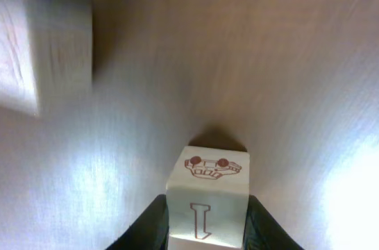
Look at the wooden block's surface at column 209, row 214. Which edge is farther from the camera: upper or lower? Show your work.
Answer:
Normal (right, down, forward): (-0.18, 0.31, -0.93)
Result: The lower edge.
